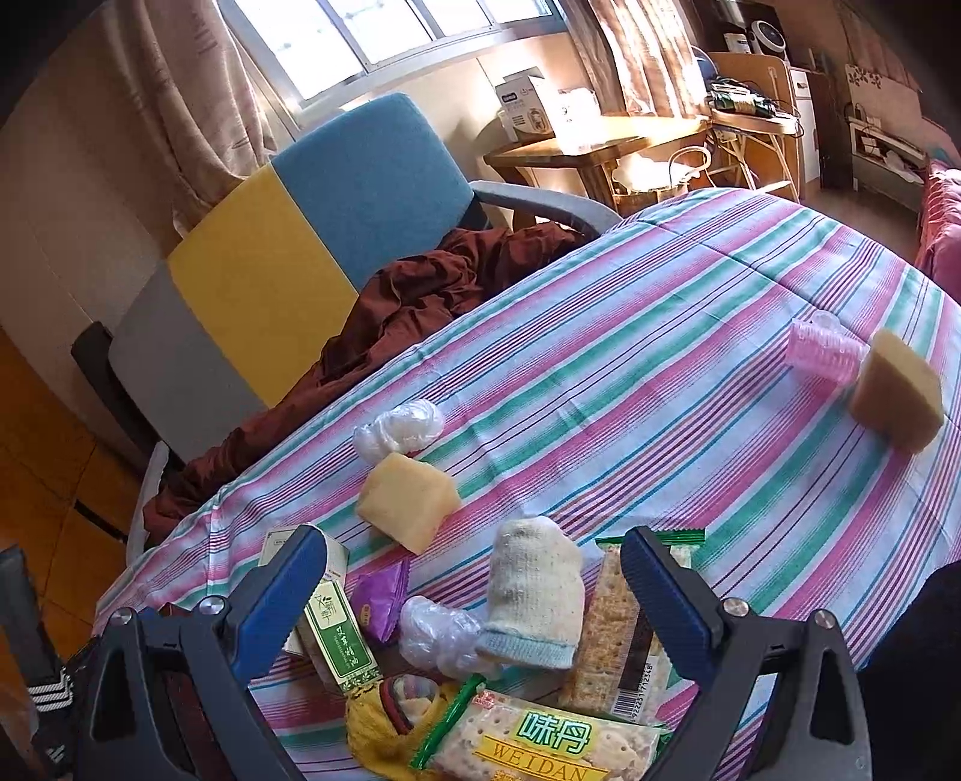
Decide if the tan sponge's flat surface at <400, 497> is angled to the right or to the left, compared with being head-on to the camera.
to the left
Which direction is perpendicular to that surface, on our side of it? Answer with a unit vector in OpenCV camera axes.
[-0.37, -0.60, -0.70]
